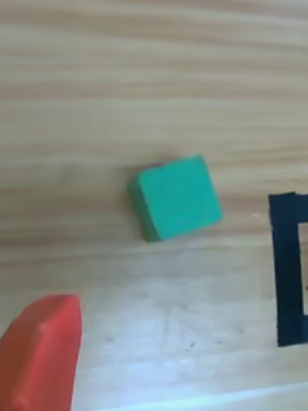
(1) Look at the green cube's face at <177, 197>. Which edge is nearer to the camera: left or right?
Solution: the left edge
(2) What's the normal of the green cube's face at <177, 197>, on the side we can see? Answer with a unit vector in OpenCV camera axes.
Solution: [0.16, -0.10, -0.98]
